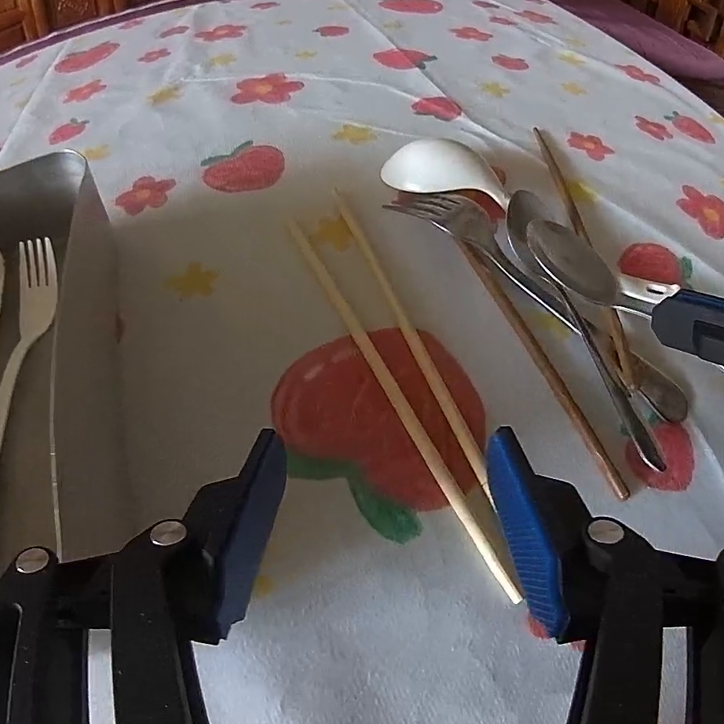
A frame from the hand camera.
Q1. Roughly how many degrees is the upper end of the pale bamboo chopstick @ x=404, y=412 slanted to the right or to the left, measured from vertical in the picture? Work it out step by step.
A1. Ends: upper x=292, y=219; lower x=520, y=601
Result: 31° left

